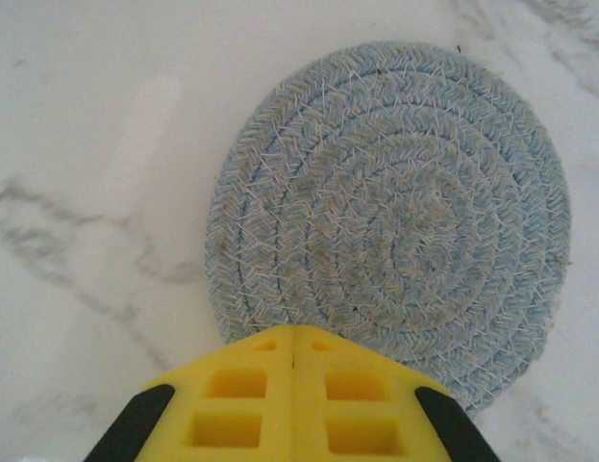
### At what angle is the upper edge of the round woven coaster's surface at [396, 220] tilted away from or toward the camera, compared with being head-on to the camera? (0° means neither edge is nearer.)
0 degrees

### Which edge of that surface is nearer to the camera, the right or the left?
left

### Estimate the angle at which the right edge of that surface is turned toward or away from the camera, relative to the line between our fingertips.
away by 10 degrees

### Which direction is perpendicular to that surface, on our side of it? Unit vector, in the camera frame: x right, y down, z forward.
(0.17, 0.02, -0.98)

